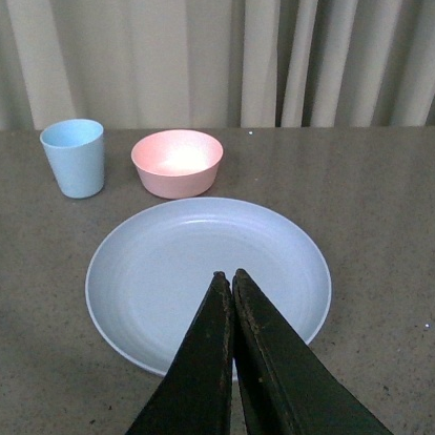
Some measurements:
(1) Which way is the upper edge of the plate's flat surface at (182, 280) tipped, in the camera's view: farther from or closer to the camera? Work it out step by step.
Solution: Normal (right, down, forward): x=0.04, y=-0.76, z=-0.64
Result: Farther.
